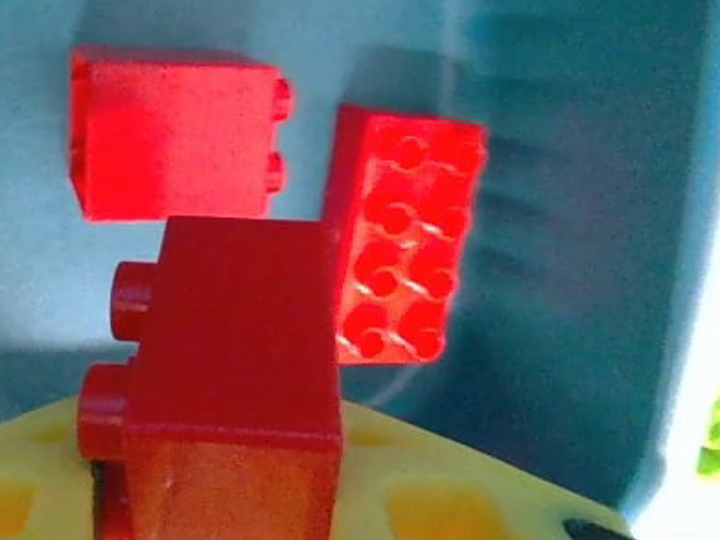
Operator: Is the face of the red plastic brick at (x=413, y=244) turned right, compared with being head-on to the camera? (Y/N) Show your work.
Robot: Normal (right, down, forward): (0.41, 0.32, -0.85)
Result: Y
